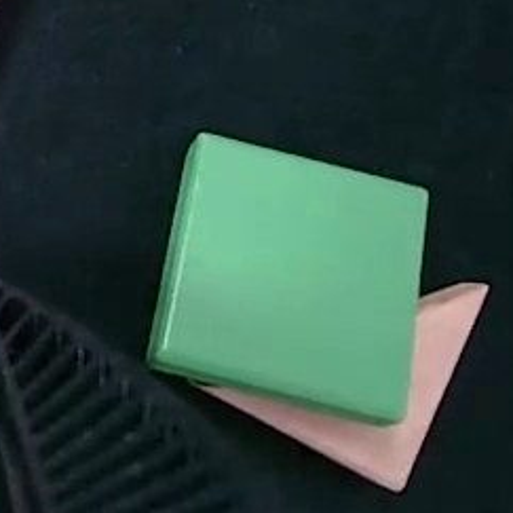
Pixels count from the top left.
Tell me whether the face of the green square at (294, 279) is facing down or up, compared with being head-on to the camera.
Up.
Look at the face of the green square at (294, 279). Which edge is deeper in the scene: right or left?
Right.
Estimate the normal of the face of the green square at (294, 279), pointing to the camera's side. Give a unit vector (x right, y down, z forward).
(0.32, -0.21, -0.93)
